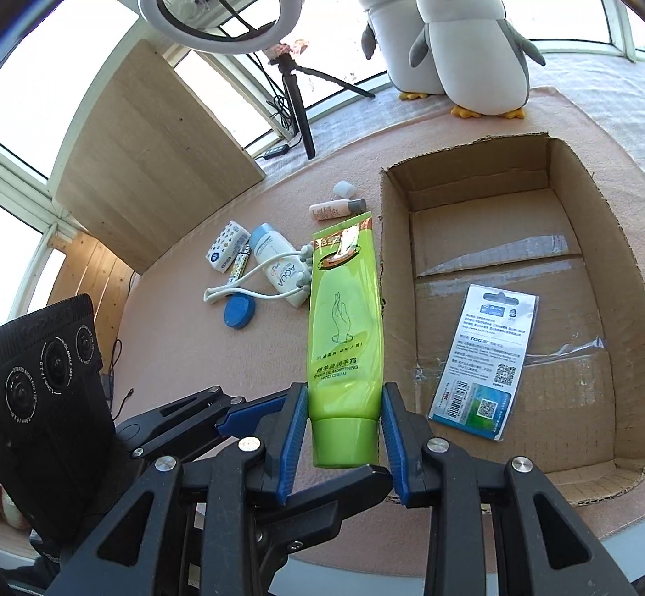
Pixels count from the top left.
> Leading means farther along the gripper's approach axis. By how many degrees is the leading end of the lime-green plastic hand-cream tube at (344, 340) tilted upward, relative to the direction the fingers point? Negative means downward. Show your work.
Ends: upper (343, 211); lower (345, 469)
Axis, lower to upper (right, down, forward): [0.03, -0.83, 0.56]
Fingers: [0.07, -0.19, 0.98]
Result: 45
